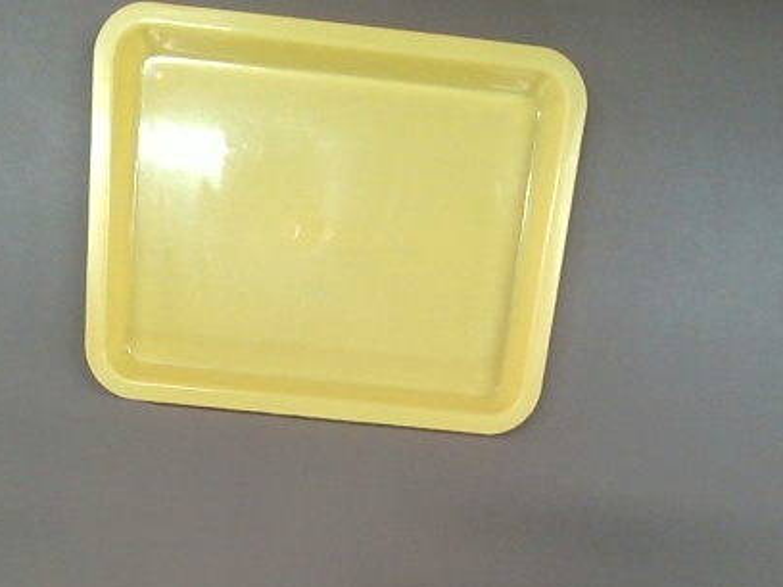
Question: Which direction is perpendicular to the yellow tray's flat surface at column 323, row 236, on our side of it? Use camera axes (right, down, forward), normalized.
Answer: x=0.09, y=0.01, z=-1.00

